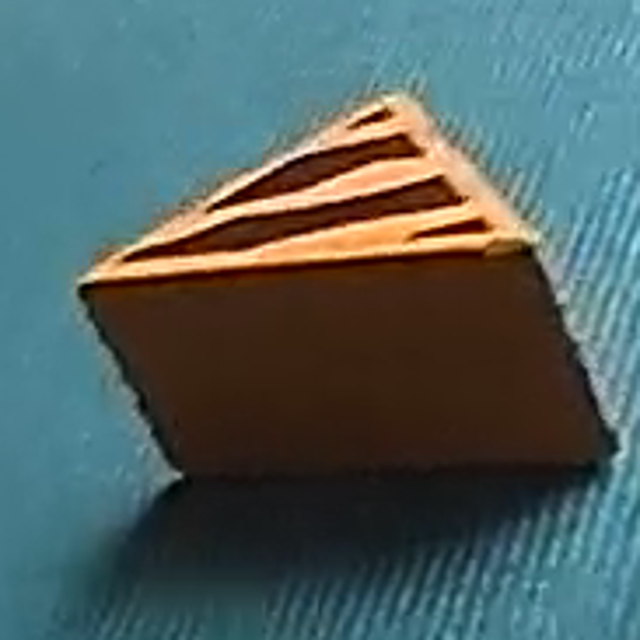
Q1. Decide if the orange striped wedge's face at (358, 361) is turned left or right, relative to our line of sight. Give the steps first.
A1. Normal (right, down, forward): (-0.36, 0.64, -0.68)
Result: Left.

